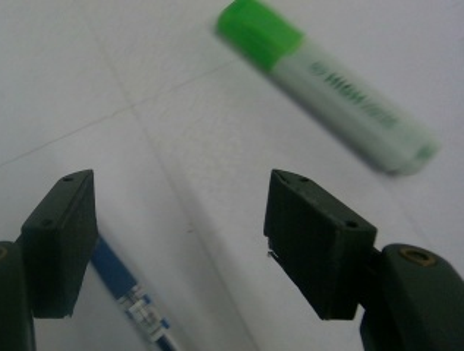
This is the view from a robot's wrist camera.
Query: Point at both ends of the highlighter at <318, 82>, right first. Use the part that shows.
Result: <422, 166> and <225, 7>
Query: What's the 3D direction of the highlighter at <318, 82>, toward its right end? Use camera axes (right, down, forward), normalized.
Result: [0.72, 0.69, -0.01]
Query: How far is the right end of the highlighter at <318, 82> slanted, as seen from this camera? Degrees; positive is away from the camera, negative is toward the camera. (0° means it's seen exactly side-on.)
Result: -2
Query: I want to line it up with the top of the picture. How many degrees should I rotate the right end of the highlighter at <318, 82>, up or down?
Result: Turn it 39 degrees up.
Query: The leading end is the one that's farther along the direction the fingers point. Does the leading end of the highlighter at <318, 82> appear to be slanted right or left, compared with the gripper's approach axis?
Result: Left.
